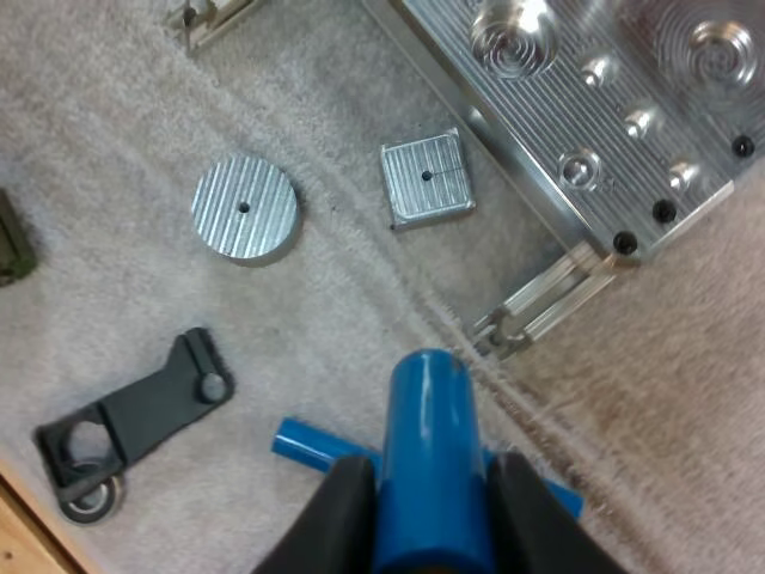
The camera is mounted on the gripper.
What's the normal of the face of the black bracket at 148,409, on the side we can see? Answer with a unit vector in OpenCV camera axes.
x=0.09, y=-0.14, z=-0.99
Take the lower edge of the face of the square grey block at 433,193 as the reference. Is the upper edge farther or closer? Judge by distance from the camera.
Farther.
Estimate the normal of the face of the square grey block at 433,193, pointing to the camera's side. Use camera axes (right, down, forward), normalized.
x=0.02, y=-0.12, z=-0.99
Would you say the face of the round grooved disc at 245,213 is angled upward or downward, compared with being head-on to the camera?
Upward.
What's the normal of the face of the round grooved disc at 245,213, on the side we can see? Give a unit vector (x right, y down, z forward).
x=0.01, y=-0.12, z=-0.99
